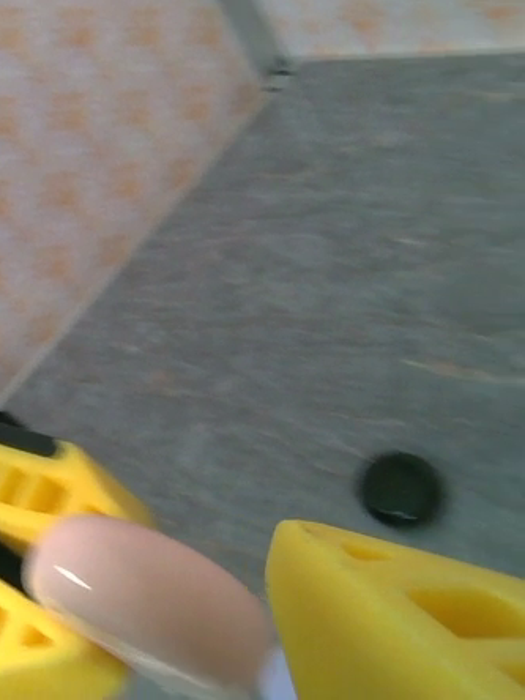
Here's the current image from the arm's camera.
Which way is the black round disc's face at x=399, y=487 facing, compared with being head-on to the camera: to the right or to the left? Left
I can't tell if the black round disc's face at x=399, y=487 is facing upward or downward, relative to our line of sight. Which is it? Up
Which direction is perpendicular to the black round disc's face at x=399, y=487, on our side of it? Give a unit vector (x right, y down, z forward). [-0.38, -0.55, -0.74]
